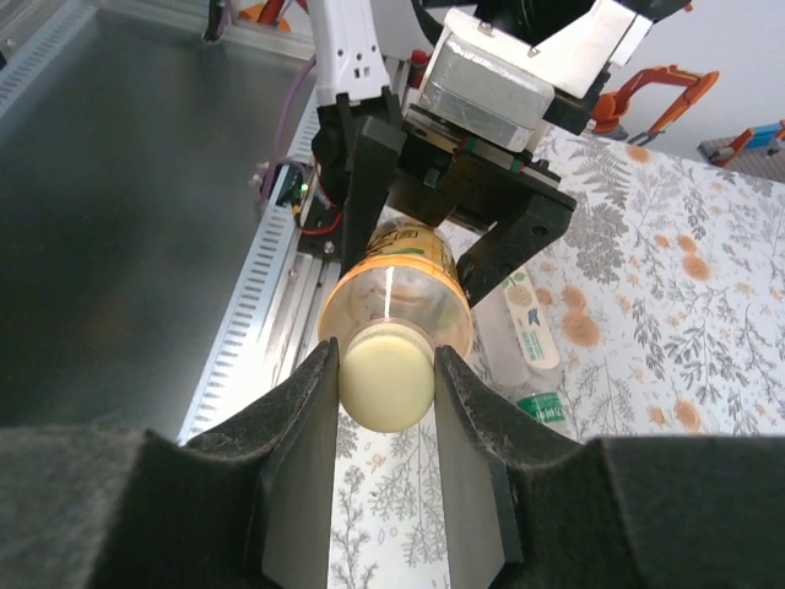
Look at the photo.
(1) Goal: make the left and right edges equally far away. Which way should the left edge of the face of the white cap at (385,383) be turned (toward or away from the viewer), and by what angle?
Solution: turn it 2° toward the viewer
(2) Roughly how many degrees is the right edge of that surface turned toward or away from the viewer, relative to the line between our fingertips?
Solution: 0°
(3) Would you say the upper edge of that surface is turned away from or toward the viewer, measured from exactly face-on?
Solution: toward
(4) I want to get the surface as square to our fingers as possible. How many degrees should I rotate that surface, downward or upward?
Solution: turn it 38° down
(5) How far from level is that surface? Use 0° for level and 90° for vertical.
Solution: 44°
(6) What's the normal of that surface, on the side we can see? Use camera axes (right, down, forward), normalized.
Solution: [-0.01, 0.21, -0.98]
